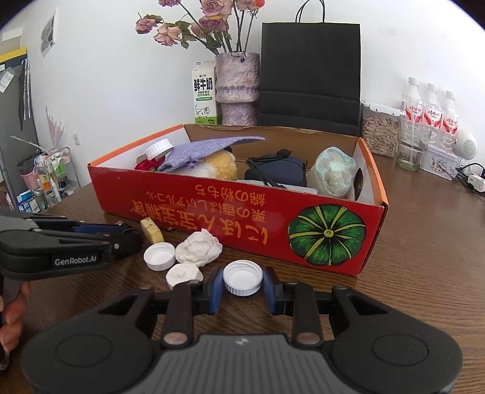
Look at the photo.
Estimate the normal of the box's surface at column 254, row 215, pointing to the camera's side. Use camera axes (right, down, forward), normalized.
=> (-0.37, 0.48, -0.79)
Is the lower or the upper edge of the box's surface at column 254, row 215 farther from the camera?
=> Lower.
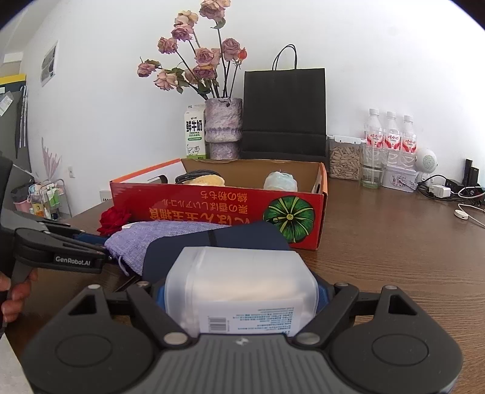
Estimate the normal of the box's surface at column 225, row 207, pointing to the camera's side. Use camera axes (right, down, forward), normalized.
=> (-0.30, 0.34, -0.89)
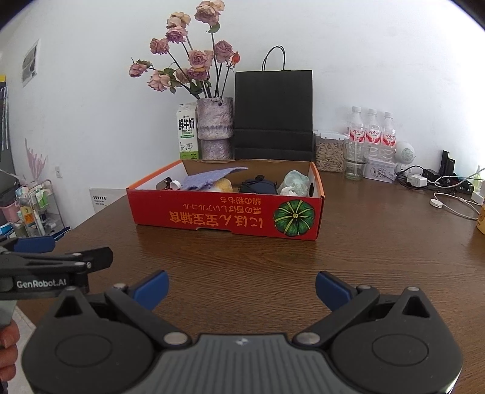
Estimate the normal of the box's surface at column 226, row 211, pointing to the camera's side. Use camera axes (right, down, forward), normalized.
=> (-0.21, 0.41, -0.89)
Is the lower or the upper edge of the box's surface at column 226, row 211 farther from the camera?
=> Lower.
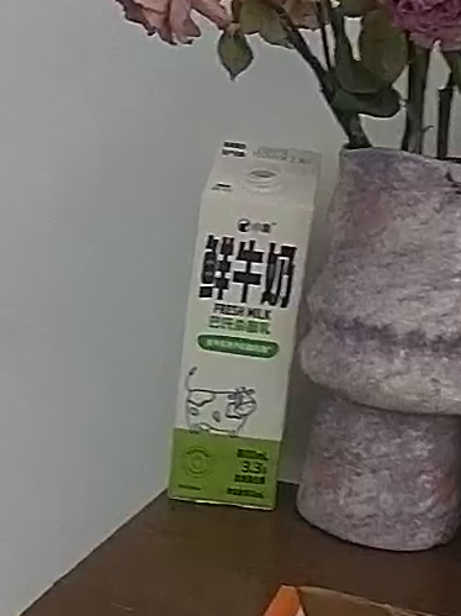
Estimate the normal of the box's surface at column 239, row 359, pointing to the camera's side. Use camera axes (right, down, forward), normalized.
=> (-0.09, 0.13, -0.99)
